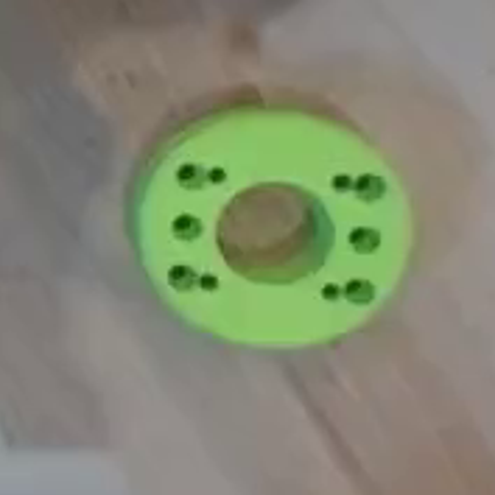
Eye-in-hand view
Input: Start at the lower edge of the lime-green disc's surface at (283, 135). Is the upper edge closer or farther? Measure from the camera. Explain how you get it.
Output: Normal (right, down, forward): x=0.26, y=0.26, z=-0.93
Result: closer
